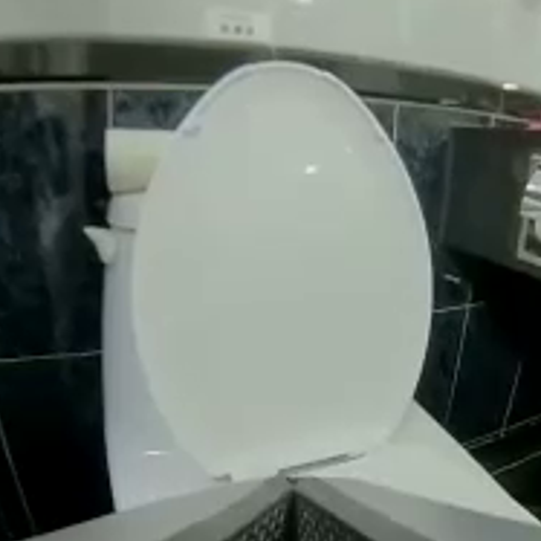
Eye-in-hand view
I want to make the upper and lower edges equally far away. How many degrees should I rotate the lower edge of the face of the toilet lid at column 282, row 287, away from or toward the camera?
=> turn it 5° toward the camera
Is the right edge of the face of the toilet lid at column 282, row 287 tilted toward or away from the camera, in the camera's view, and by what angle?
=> 19° away
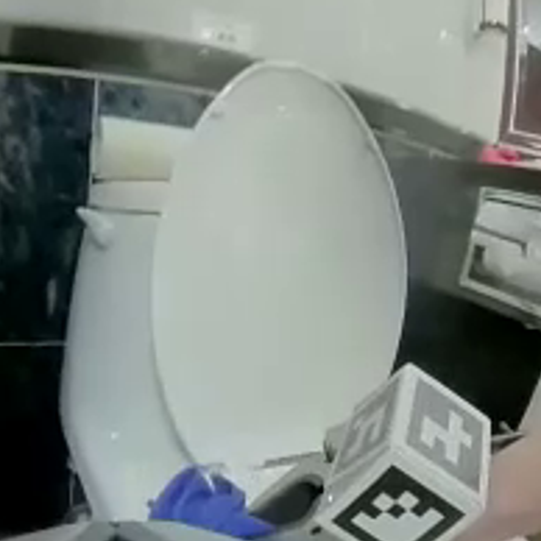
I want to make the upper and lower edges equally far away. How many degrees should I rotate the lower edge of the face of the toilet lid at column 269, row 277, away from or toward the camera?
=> turn it 2° toward the camera
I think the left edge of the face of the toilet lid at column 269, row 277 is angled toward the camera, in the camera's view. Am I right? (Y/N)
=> Y
